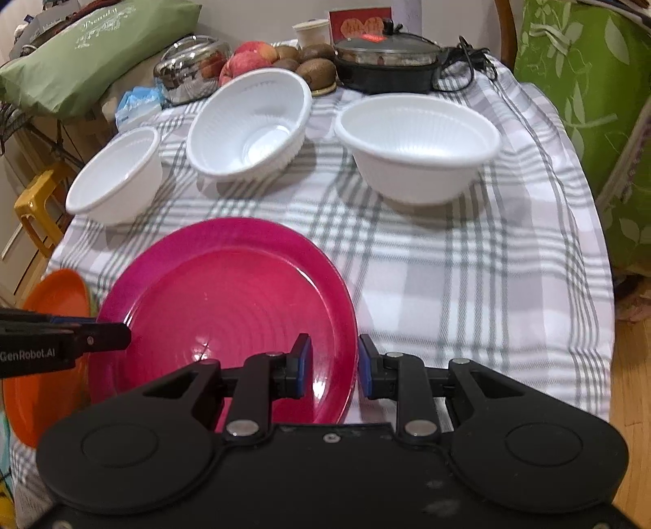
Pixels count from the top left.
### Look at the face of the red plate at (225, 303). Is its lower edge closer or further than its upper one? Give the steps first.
Normal (right, down, forward): [-0.15, -0.48, -0.86]
Result: Closer.

